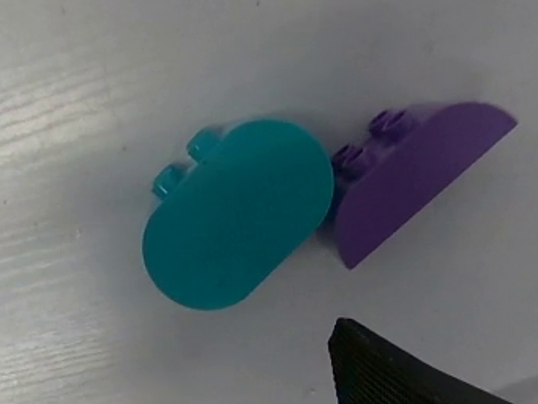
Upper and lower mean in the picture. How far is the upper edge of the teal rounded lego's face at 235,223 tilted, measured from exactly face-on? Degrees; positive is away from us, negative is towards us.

-12

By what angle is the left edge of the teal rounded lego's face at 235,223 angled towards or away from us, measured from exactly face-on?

4 deg towards us

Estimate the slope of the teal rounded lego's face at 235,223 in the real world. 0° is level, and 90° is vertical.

1 deg

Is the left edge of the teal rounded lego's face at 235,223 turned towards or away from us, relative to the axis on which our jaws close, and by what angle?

1 deg away from us

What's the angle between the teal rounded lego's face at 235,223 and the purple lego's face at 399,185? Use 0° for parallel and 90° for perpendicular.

3 deg

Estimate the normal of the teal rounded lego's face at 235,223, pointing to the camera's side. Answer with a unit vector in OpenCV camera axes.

(0.12, 0.17, -0.98)

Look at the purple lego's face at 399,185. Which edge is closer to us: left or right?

the left edge

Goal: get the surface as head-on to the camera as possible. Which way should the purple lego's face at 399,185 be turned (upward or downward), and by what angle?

turn it 6 deg upward

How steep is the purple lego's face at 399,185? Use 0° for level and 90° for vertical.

3 deg

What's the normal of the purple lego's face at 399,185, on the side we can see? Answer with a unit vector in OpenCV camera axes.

(0.11, 0.12, -0.99)

